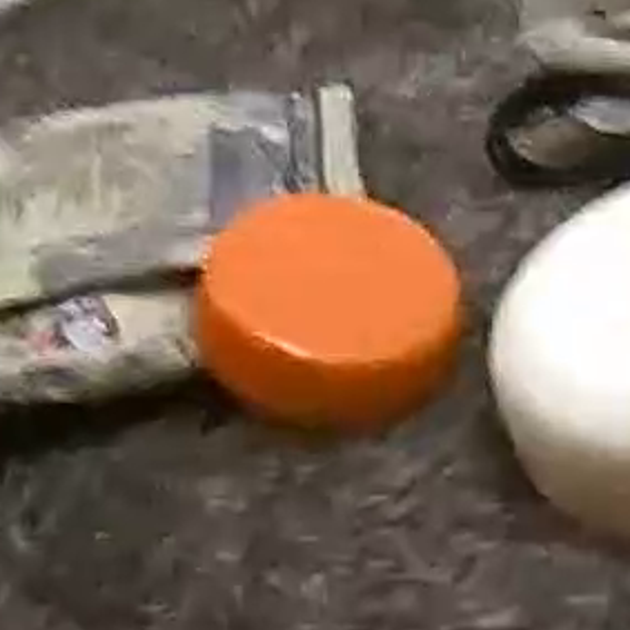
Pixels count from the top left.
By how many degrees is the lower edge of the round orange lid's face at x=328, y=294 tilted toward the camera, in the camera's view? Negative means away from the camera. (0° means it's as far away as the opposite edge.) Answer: 47
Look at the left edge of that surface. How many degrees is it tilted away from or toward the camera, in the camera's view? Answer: 6 degrees toward the camera
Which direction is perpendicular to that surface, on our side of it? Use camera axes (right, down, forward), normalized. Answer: (0.06, -0.72, -0.69)
